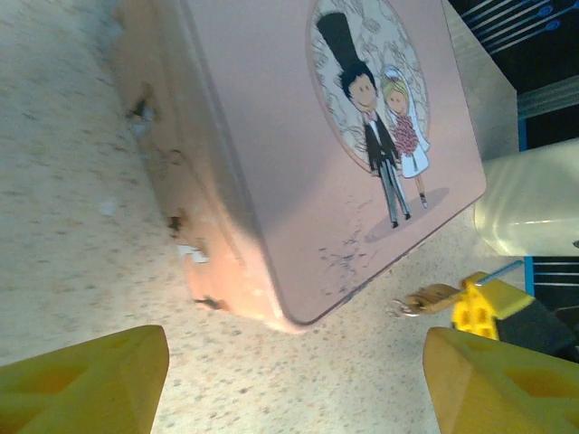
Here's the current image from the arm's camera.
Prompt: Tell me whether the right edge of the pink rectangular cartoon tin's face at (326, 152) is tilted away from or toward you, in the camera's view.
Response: Away from me

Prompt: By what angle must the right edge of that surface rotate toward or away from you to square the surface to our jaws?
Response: Turn it toward me by 41°

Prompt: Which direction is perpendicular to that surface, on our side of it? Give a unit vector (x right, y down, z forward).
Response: (0.64, -0.11, -0.76)

